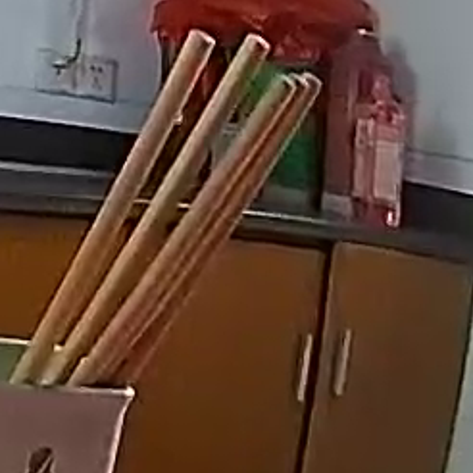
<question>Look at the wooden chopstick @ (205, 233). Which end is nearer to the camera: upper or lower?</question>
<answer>upper</answer>
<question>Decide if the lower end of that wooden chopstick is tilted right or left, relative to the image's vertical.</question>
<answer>left</answer>
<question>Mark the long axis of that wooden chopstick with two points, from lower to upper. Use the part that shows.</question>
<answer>(98, 395) and (305, 70)</answer>
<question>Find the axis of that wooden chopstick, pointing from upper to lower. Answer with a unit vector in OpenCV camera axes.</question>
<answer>[-0.55, 0.79, 0.27]</answer>
